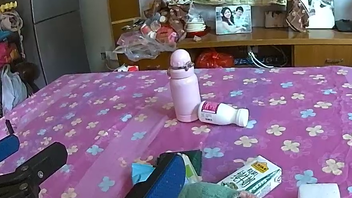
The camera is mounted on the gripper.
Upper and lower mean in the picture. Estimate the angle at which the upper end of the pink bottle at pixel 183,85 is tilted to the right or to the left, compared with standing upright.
to the right by 3 degrees
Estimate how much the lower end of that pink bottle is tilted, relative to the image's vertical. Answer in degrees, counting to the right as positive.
8
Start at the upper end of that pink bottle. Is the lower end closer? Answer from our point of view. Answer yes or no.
no
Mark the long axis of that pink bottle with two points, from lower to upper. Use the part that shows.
189,122 and 179,49
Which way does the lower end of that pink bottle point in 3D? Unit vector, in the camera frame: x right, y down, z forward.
[0.16, 0.93, 0.32]
